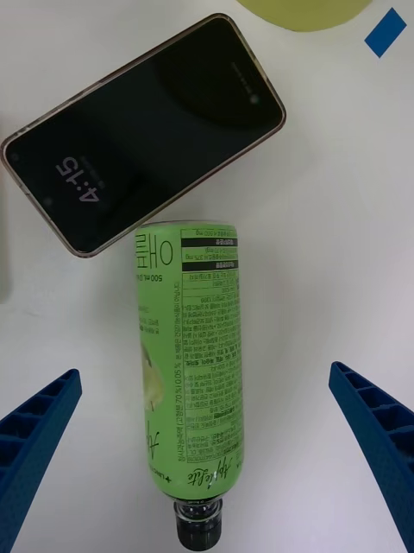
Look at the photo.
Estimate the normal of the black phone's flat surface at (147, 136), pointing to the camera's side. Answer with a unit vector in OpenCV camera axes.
x=0.21, y=0.06, z=-0.97
